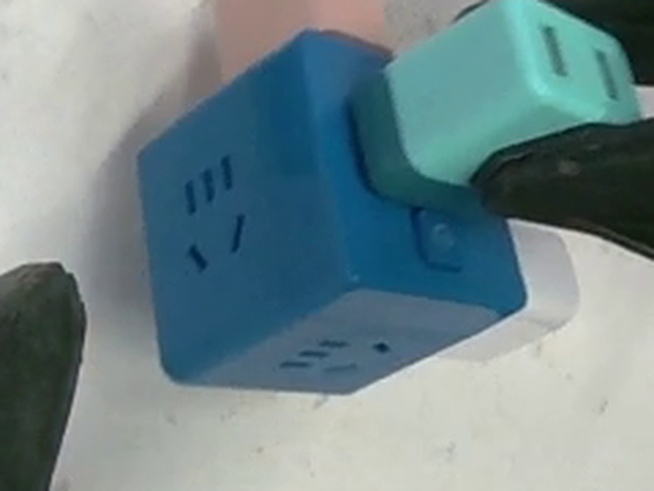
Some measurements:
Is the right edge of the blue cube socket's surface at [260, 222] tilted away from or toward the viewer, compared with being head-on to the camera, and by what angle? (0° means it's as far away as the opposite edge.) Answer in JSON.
{"direction": "toward", "degrees": 47}
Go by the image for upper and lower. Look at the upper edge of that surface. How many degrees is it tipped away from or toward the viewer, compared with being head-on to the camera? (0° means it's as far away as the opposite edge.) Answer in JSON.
{"direction": "away", "degrees": 7}
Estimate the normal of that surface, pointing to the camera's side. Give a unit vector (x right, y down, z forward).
[-0.69, -0.07, -0.72]
